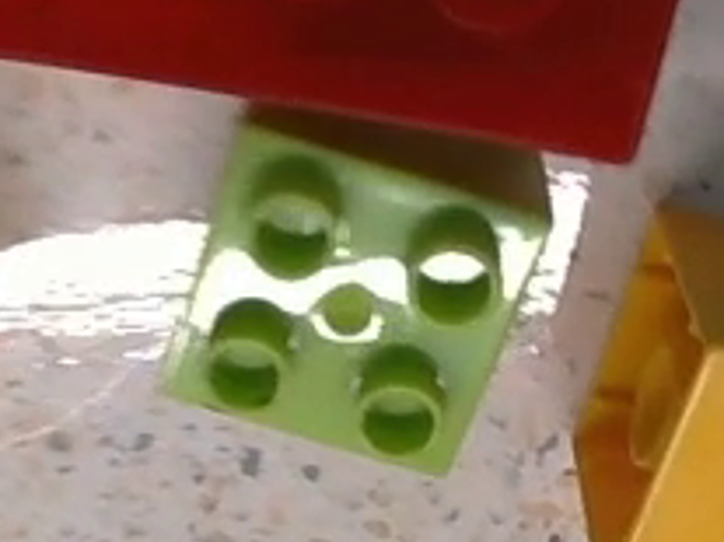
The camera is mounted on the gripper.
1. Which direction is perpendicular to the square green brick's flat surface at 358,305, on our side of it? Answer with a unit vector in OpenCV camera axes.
x=-0.07, y=0.42, z=-0.91
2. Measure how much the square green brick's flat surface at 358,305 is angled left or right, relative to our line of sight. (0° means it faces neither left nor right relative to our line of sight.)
Left by 5°
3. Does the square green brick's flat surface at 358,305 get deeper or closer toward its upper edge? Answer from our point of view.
Closer
